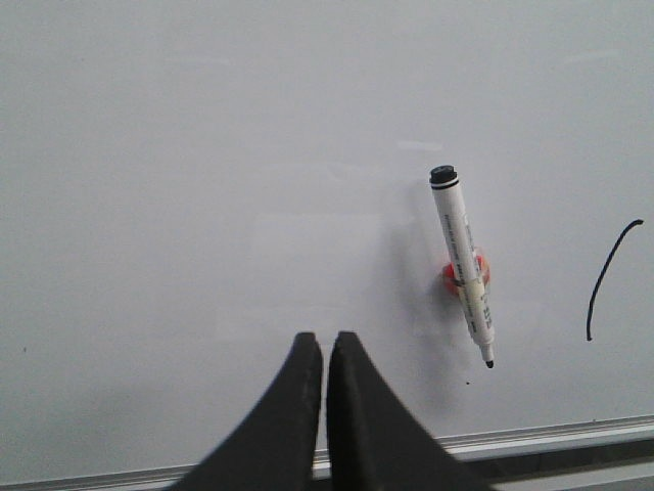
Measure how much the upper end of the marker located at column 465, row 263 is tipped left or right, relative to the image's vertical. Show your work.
Ends: upper column 441, row 166; lower column 490, row 367
Result: 14 degrees left.
